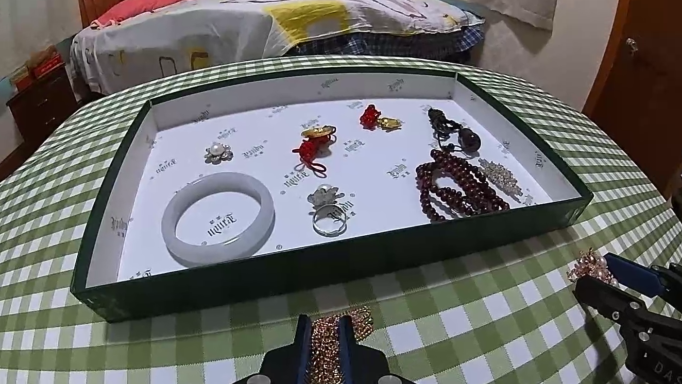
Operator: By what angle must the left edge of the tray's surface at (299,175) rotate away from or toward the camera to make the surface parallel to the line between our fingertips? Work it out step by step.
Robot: Normal (right, down, forward): (0.05, -0.75, -0.66)
Line between the fingertips: (1.00, 0.01, 0.06)
Result: 0°.
